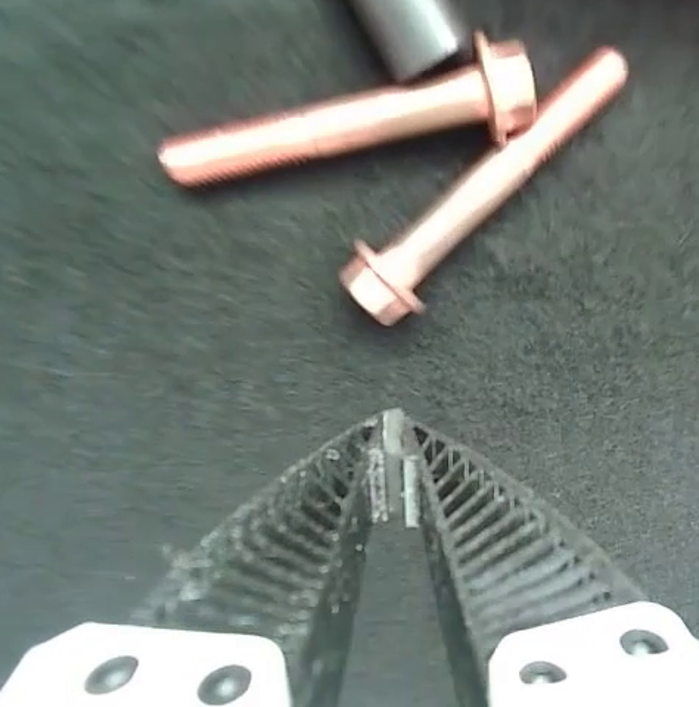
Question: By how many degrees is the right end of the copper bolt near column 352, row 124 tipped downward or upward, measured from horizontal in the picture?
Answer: Up by 13 degrees

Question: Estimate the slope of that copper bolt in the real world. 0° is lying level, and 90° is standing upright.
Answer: 4 degrees

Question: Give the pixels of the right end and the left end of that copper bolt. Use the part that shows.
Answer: column 534, row 81 and column 162, row 168

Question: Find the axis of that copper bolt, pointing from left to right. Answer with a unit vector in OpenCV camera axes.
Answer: [0.96, -0.22, -0.19]

